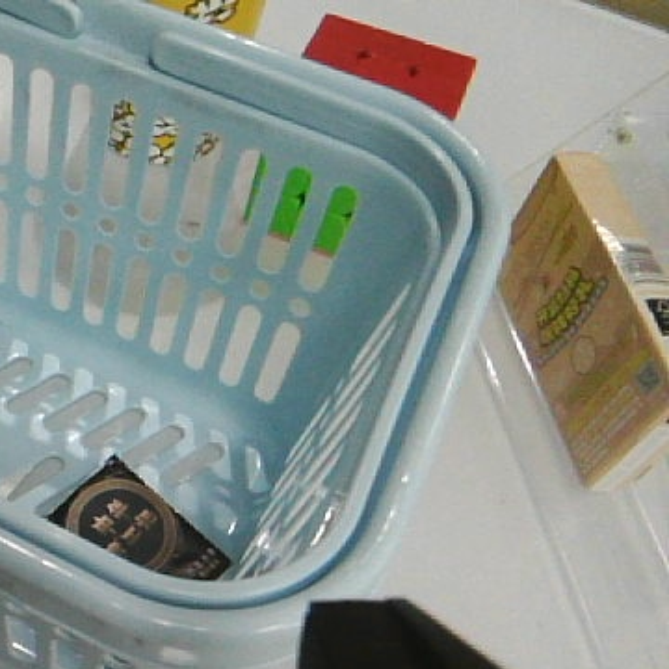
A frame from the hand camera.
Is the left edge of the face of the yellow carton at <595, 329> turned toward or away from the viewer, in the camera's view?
away from the viewer
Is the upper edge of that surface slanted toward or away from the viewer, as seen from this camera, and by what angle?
2° away from the viewer
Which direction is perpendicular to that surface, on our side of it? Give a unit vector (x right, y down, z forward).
x=-0.93, y=-0.01, z=-0.36
